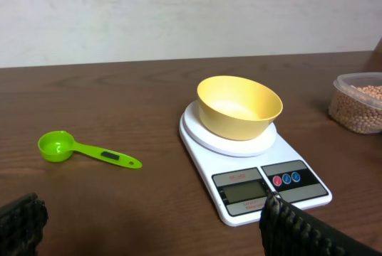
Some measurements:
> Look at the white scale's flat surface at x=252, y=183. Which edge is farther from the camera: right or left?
The right edge.
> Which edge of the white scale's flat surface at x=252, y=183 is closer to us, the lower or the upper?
The lower edge.
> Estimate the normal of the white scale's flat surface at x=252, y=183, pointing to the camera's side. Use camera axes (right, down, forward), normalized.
x=0.20, y=-0.71, z=-0.67
